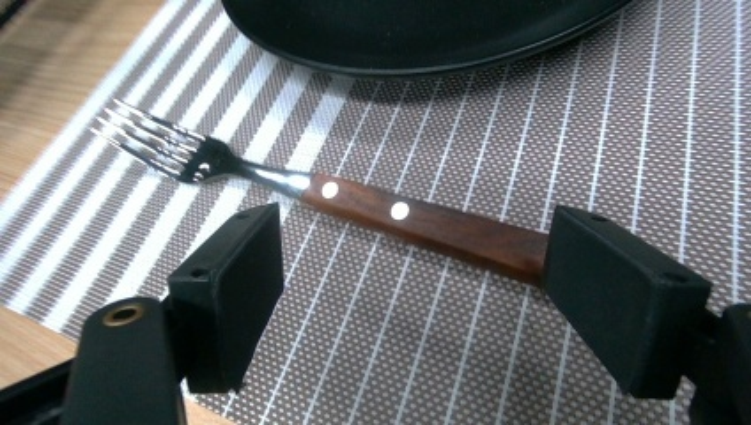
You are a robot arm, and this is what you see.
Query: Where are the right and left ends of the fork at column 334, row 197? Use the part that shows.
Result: column 546, row 261 and column 94, row 125
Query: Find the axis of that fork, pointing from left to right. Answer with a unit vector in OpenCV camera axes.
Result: x=0.87, y=0.26, z=-0.43
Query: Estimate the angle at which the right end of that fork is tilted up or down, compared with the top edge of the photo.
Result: 17 deg down
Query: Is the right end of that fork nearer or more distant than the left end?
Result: Nearer
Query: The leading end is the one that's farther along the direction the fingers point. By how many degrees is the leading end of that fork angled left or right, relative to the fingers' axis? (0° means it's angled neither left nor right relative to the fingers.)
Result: 60 deg left
